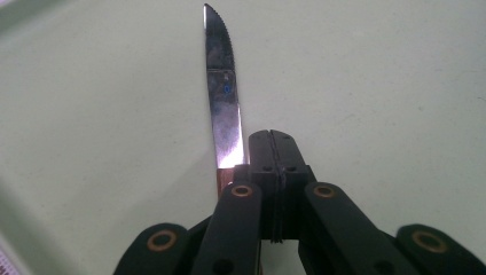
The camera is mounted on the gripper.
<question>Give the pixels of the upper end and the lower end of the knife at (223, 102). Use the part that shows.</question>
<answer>(213, 3) and (233, 192)</answer>
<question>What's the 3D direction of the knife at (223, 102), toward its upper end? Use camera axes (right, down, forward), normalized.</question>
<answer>x=-0.12, y=-0.92, z=0.38</answer>
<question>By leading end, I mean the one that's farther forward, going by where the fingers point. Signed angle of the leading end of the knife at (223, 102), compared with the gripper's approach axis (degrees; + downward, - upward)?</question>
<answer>-50</answer>
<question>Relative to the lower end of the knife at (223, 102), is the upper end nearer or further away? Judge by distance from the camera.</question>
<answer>further away</answer>
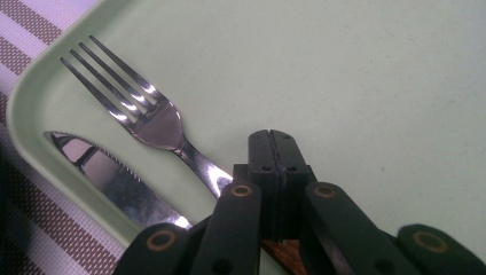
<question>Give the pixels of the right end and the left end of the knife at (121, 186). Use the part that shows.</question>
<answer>(183, 236) and (51, 128)</answer>
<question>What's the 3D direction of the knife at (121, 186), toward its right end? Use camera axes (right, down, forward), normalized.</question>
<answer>x=0.81, y=0.56, z=-0.17</answer>
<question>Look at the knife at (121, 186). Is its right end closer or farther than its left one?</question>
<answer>closer</answer>
